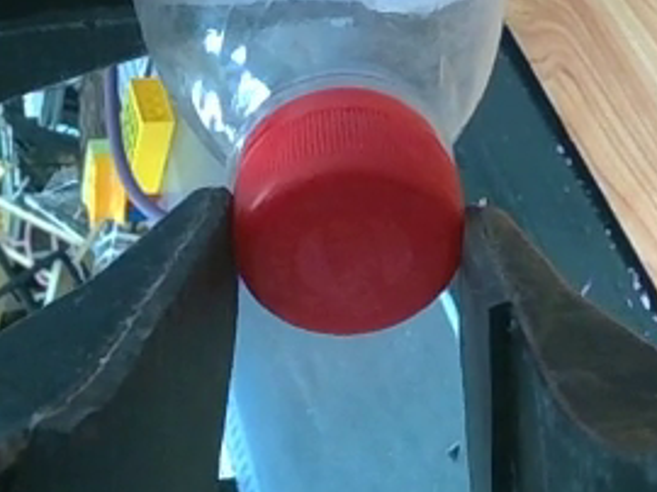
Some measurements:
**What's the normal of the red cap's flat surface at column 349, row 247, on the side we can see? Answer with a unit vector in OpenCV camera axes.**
(-0.01, 0.49, -0.87)

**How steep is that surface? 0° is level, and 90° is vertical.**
68°.

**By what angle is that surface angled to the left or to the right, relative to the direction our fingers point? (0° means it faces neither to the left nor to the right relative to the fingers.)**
4° to the right.

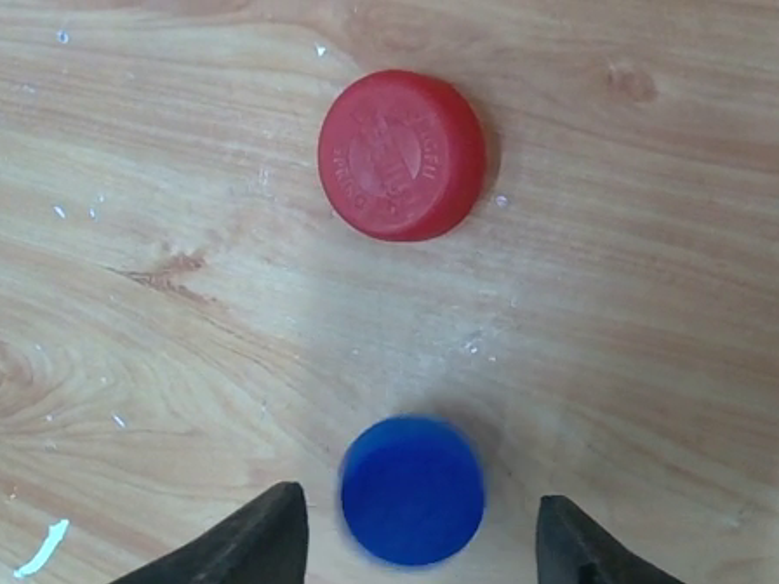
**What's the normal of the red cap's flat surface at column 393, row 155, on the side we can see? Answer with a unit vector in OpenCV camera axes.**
(-0.39, 0.11, -0.91)

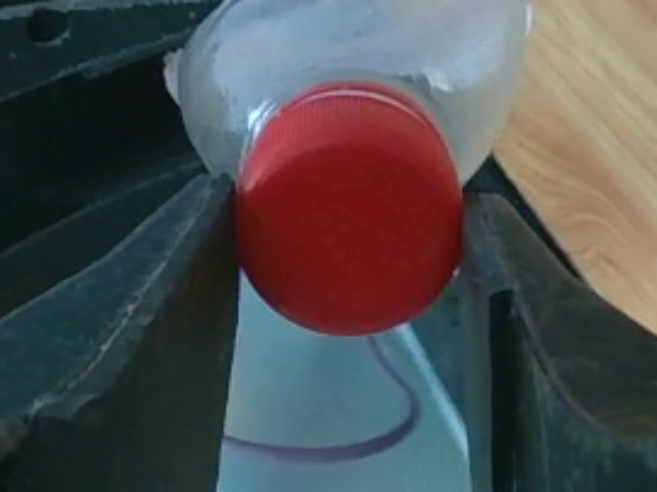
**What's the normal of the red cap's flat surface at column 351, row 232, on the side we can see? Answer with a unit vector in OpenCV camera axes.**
(-0.03, 0.39, -0.92)

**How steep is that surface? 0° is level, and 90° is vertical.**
65°.

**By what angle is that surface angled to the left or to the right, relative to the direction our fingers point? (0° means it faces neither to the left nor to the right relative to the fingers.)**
3° to the right.

